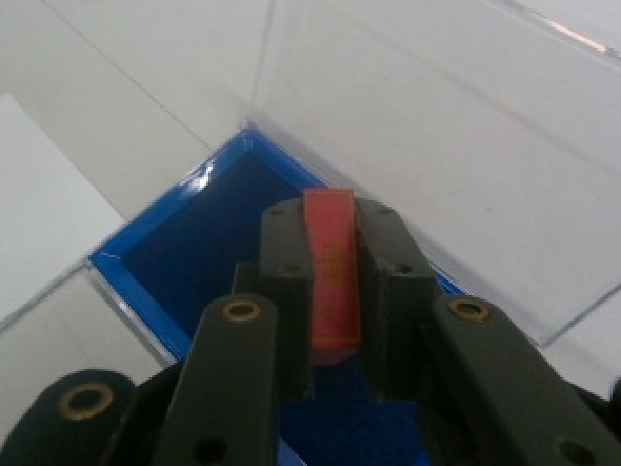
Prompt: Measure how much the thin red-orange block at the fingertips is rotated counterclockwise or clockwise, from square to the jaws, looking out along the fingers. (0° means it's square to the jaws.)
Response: Counterclockwise by 2°.

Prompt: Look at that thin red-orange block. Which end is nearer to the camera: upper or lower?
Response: The lower end.

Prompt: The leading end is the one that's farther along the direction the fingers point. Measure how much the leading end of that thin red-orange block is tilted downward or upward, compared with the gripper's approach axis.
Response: Upward by 47°.

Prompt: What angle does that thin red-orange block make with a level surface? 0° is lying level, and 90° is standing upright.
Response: 3°.

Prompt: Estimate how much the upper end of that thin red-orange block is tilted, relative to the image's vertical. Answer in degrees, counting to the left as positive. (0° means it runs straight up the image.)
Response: 4

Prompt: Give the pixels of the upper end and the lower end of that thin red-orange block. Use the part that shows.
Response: column 329, row 189 and column 342, row 363

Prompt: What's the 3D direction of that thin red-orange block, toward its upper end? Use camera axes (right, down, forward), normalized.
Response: x=-0.05, y=-0.92, z=0.39

